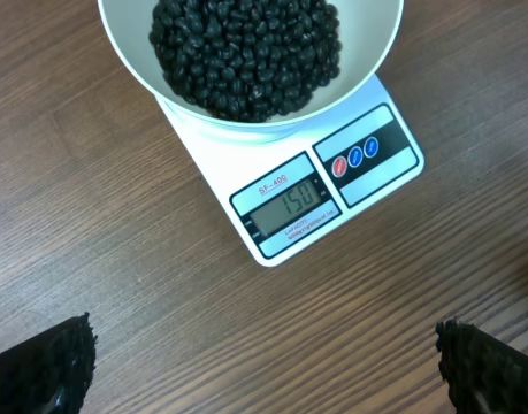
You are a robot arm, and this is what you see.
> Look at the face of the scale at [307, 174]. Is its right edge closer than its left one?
No
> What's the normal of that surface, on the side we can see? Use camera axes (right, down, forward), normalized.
(0.08, 0.03, -1.00)
